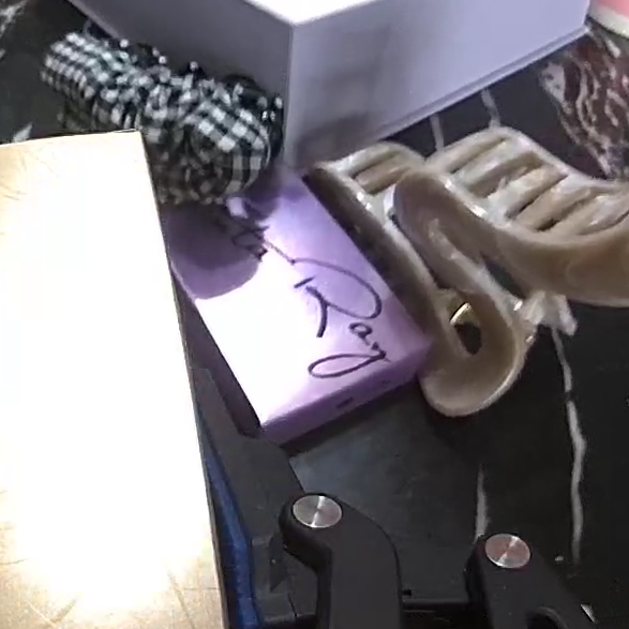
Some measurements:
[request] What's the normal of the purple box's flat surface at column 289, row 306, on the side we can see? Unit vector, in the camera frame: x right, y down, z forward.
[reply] x=0.15, y=-0.58, z=-0.80
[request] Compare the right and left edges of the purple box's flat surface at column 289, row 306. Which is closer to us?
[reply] left
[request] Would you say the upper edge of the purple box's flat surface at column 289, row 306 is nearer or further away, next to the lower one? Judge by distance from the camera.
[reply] further away
